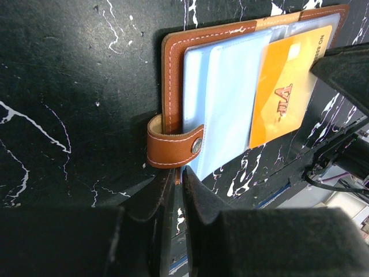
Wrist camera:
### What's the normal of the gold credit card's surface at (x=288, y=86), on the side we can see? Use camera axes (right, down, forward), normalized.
(0.54, 0.54, -0.65)

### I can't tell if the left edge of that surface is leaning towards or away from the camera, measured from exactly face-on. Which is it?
towards the camera

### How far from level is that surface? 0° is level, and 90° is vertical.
3°

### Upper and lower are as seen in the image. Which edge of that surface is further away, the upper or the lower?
the lower edge

